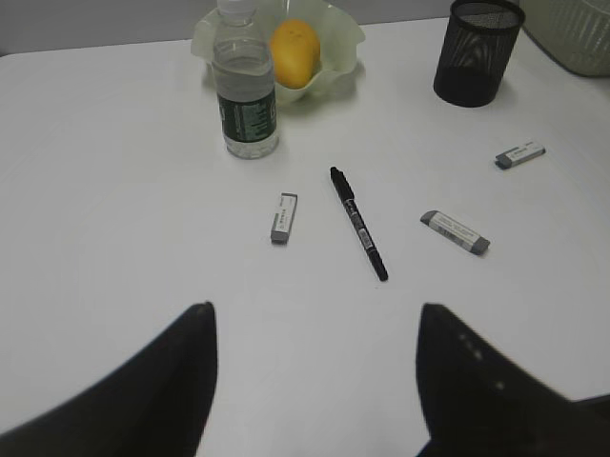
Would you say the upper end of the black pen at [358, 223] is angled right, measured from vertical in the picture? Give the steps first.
Ends: upper [332, 167]; lower [385, 280]
Result: no
